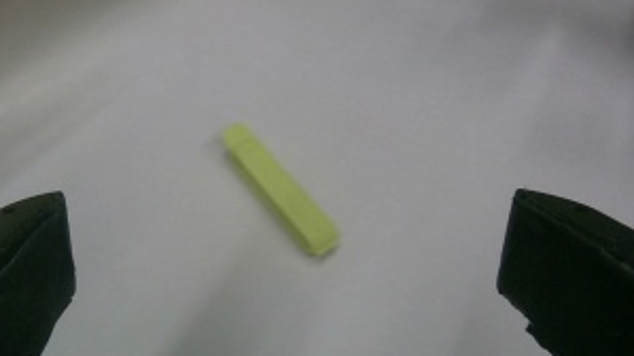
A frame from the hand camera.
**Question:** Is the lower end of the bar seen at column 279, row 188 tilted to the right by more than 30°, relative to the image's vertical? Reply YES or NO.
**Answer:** YES

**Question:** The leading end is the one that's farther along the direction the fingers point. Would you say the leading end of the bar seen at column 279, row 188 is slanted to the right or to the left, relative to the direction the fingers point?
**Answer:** Left.

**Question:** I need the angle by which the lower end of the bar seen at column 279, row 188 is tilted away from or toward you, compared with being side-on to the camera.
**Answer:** Toward by 22°.

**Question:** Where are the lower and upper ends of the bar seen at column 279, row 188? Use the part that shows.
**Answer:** column 330, row 252 and column 228, row 126

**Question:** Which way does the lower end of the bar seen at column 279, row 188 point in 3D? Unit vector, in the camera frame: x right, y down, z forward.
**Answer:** [0.62, 0.71, -0.33]

